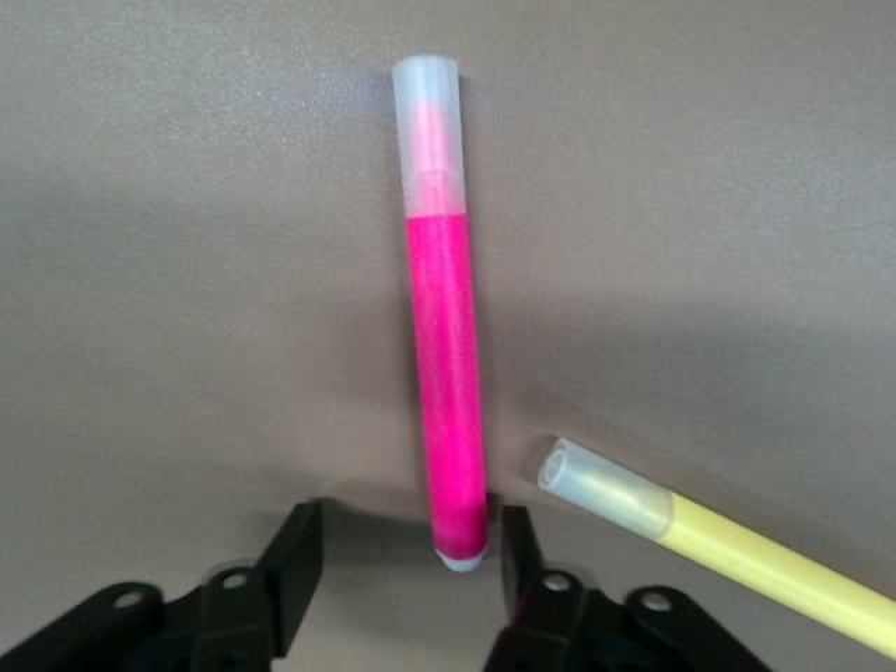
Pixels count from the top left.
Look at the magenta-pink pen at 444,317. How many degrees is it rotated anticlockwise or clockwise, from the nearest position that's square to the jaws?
Anticlockwise by 3°
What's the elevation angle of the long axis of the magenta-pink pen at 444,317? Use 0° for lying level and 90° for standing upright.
2°
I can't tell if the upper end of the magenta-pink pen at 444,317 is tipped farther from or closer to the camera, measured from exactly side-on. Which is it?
Closer
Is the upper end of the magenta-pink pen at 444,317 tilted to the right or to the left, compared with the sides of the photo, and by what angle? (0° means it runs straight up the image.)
Left by 4°
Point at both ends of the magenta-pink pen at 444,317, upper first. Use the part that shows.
425,55 and 463,570
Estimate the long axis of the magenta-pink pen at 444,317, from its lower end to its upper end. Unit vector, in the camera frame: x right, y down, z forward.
[-0.07, -0.98, -0.17]
